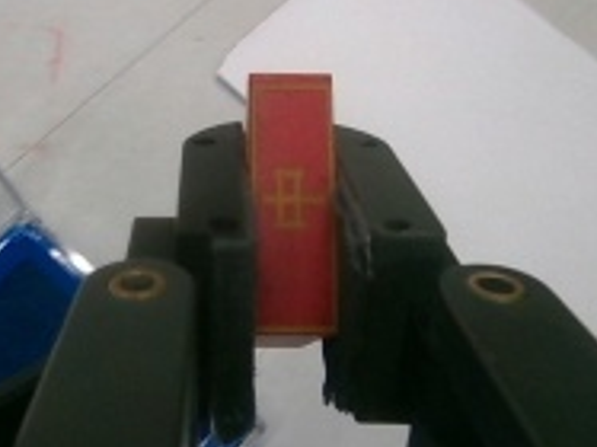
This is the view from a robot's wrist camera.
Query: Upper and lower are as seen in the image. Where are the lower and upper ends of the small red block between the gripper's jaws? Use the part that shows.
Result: column 303, row 340 and column 283, row 73
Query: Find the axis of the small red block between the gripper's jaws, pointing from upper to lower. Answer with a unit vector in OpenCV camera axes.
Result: [0.08, 0.99, -0.12]
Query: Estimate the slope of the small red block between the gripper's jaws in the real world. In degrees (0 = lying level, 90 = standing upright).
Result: 12°
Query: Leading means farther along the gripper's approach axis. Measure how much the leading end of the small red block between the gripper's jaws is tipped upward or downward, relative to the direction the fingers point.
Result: Upward by 67°
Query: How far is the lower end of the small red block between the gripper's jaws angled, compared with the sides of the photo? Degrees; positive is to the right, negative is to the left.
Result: 4
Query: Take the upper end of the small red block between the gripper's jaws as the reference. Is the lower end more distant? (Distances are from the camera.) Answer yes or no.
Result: No
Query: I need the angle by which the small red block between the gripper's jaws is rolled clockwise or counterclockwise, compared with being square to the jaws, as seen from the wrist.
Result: Counterclockwise by 4°
